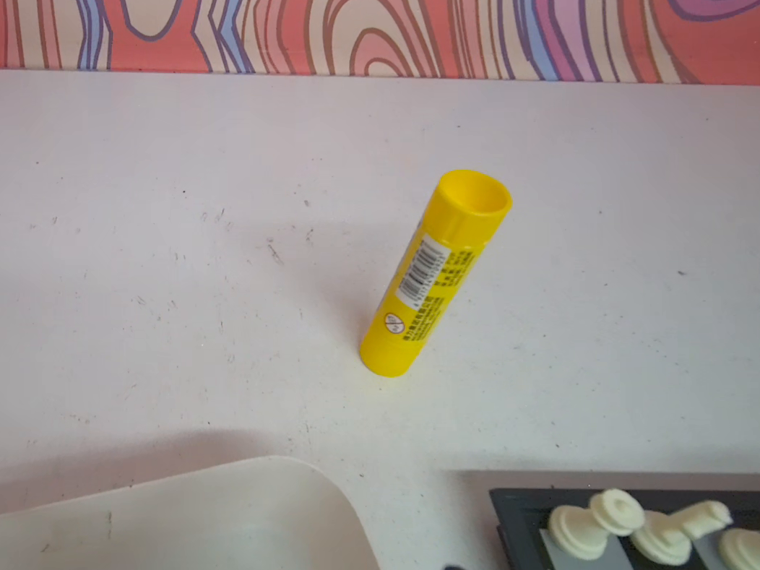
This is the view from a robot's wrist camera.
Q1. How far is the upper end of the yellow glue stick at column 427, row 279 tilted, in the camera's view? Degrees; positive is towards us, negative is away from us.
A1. 40

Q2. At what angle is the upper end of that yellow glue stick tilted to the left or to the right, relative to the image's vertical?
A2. Right by 28 deg.

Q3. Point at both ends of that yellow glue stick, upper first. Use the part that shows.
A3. column 483, row 174 and column 376, row 373

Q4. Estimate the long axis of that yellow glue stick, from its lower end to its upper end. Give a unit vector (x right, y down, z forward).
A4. [0.30, -0.70, -0.65]

